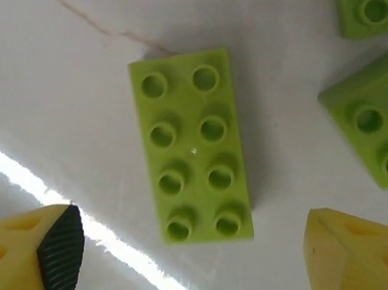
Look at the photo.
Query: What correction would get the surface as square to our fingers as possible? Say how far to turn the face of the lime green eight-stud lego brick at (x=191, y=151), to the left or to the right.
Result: Turn it 6° right.
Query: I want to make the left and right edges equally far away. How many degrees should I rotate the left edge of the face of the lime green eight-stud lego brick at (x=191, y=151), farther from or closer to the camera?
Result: Turn it 5° closer to the camera.
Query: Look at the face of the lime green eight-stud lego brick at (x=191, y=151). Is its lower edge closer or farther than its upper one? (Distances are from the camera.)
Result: Farther.
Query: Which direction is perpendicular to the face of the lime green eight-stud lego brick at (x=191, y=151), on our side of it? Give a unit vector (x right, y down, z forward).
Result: [-0.08, 0.30, -0.95]
